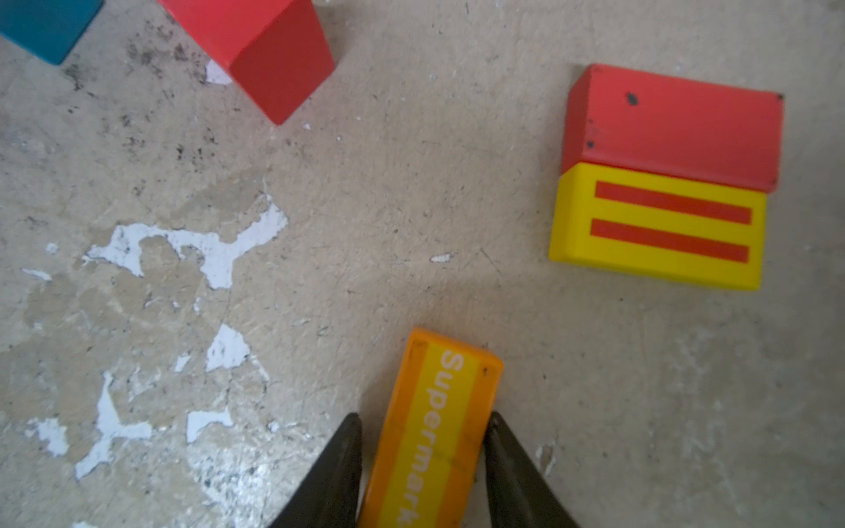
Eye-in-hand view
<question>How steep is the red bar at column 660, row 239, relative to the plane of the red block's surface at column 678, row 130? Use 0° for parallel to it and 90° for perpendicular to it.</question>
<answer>1°.</answer>
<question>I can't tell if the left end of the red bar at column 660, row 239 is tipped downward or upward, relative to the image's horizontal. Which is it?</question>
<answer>Up.</answer>
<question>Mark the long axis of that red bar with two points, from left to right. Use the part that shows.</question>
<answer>column 590, row 226 and column 750, row 255</answer>
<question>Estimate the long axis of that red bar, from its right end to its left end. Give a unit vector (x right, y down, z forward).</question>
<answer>x=-0.99, y=-0.17, z=0.02</answer>
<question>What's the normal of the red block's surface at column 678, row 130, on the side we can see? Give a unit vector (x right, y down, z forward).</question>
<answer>x=-0.01, y=-0.07, z=-1.00</answer>
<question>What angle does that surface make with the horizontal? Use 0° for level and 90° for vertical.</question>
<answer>1°.</answer>
